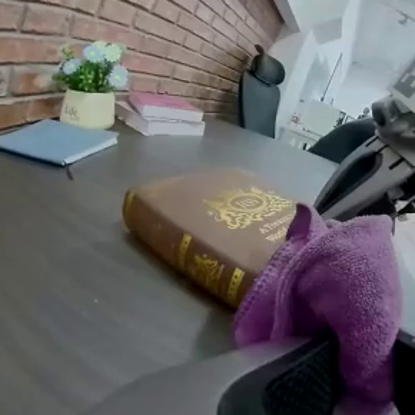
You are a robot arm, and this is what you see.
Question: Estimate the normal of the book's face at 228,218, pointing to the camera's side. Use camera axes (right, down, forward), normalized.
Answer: [0.10, -0.86, -0.49]

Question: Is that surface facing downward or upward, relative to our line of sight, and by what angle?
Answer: 58 deg upward.

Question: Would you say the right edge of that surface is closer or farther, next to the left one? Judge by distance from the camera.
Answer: Farther.

